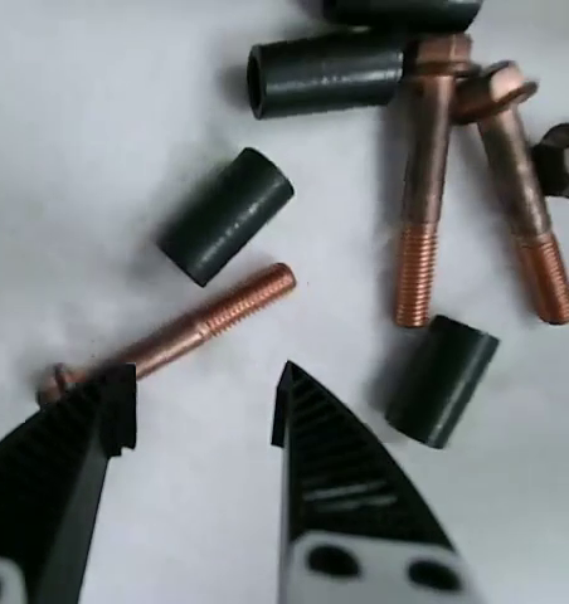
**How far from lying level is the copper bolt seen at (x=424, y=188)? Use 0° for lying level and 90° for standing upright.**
7°

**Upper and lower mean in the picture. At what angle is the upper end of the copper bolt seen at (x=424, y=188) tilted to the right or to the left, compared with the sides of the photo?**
6° to the right

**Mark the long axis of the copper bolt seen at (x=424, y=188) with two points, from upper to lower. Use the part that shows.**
(x=439, y=35) and (x=410, y=327)

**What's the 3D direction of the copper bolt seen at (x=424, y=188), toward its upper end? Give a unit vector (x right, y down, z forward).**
x=0.04, y=-0.97, z=-0.25

